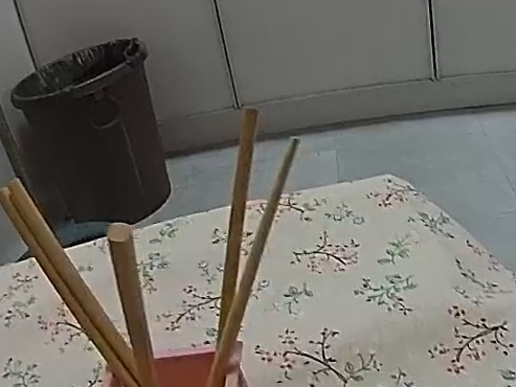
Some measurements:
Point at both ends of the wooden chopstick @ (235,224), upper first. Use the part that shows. (252,107) and (222,341)
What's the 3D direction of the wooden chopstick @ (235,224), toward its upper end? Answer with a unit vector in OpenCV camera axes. [0.13, -0.99, -0.01]
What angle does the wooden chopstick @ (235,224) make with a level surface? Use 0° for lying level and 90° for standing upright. 54°
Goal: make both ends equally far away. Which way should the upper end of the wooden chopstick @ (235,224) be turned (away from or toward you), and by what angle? Turn it away from me by 3°
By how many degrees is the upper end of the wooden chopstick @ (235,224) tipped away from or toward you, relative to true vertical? Away by 29°
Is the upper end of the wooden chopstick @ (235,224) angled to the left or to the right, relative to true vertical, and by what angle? Right by 26°
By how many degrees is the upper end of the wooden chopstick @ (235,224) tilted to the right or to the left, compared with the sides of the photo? Right by 7°
